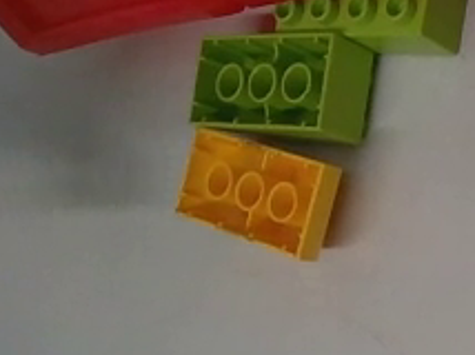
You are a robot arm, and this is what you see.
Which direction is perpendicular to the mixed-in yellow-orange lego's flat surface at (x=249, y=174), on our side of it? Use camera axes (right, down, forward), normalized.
(-0.74, -0.11, -0.66)

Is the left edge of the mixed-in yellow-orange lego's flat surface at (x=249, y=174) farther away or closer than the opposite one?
Farther away

